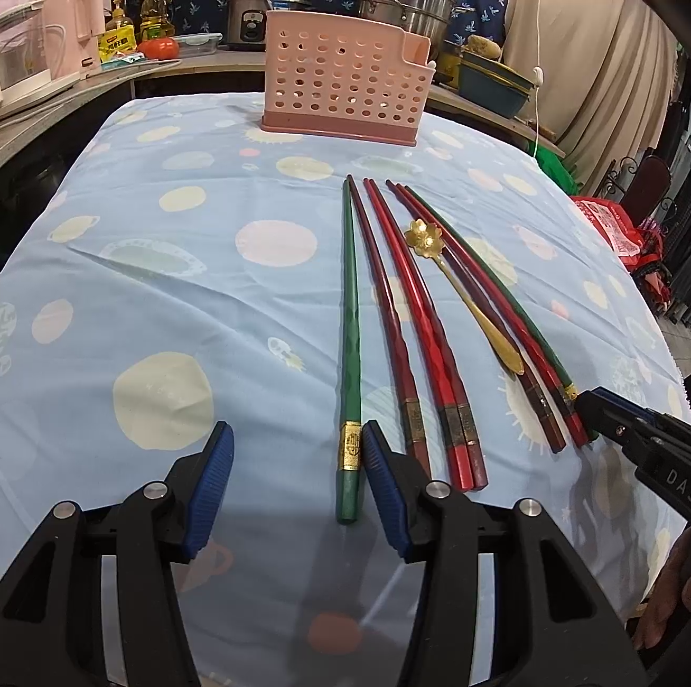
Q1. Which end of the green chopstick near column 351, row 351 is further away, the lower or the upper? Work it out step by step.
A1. Ends: upper column 346, row 179; lower column 345, row 524
Axis, lower to upper (right, down, forward): (0.01, -0.82, 0.57)
Result: upper

